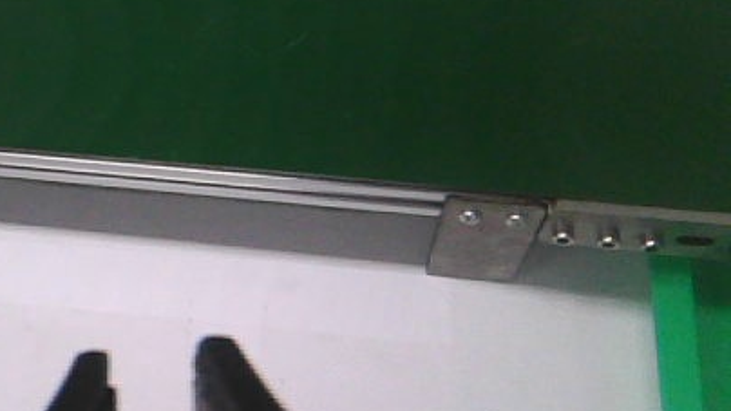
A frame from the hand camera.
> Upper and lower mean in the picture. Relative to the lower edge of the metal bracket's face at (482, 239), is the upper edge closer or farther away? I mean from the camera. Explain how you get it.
Normal (right, down, forward): (-0.06, 0.88, -0.48)
Result: closer
